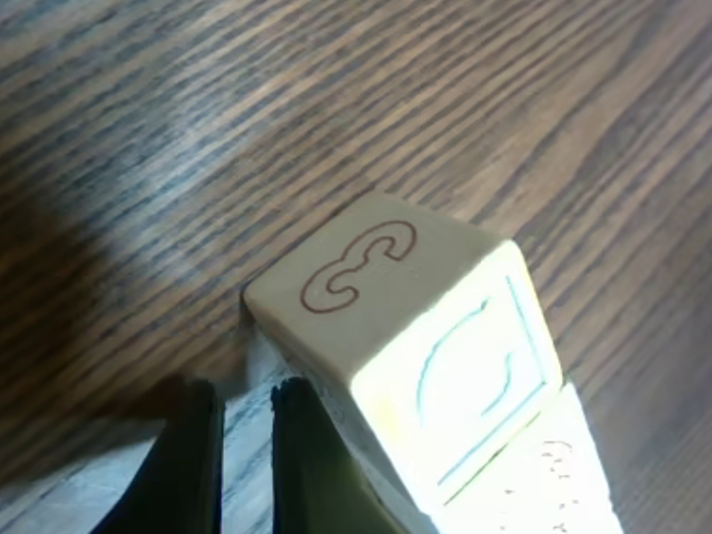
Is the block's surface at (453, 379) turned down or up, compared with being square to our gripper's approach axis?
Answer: Up
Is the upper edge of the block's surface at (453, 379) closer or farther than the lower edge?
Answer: Closer
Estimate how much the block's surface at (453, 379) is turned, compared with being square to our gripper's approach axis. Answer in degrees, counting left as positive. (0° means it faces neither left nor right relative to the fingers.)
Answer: -21
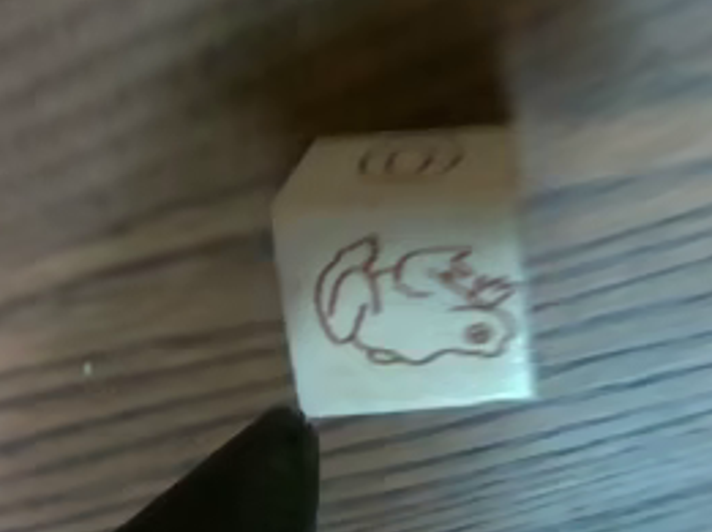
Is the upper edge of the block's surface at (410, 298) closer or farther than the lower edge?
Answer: Closer
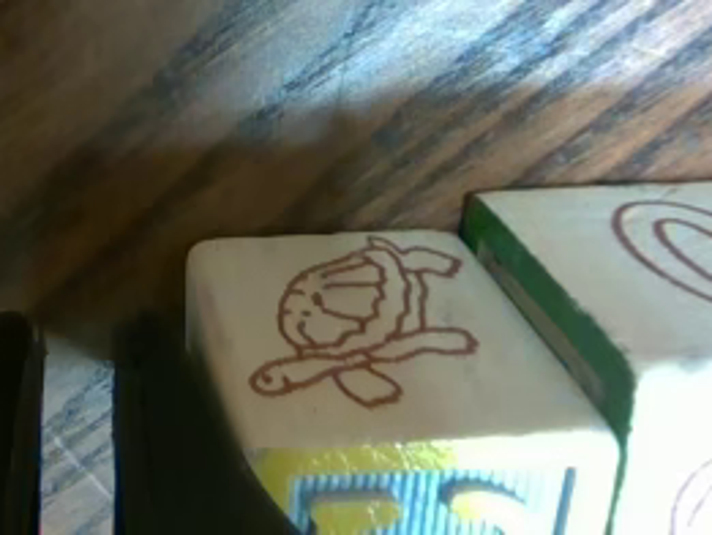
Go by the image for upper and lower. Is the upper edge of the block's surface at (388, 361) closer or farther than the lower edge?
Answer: Farther
